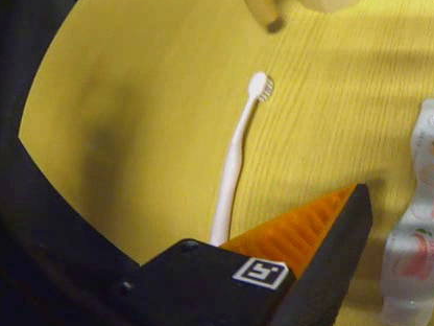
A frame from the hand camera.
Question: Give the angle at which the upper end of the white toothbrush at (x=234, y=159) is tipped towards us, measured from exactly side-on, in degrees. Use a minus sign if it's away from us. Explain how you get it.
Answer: Ends: upper (x=262, y=72); lower (x=219, y=246)
Axis, lower to upper (right, down, forward): x=0.28, y=-0.96, z=0.02
Result: -3

